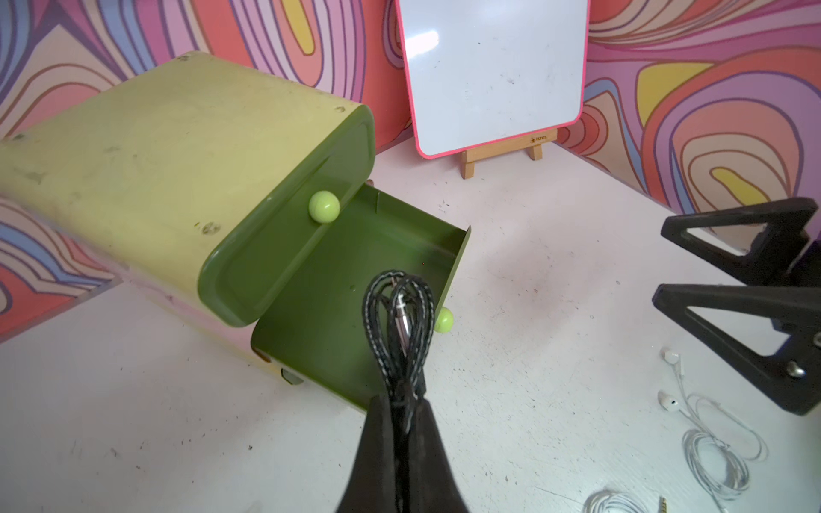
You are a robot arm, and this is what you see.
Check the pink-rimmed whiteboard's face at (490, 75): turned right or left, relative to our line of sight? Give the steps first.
Normal (right, down, forward): [0.33, 0.36, -0.88]
Result: right

